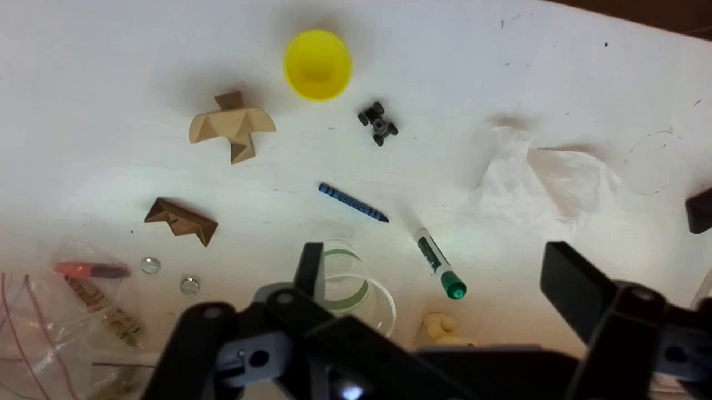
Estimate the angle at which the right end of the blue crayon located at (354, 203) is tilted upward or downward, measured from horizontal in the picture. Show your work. Ends: right (389, 221); left (319, 186)
Result: Downward by 27 deg.
